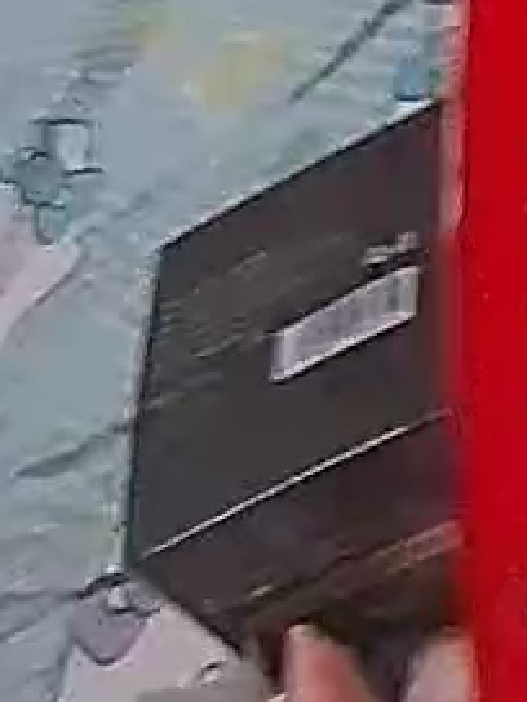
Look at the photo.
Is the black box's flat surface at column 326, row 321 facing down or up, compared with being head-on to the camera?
Up.
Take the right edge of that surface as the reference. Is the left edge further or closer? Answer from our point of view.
Further.
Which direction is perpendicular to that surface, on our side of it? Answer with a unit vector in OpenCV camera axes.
x=-0.61, y=-0.54, z=-0.58
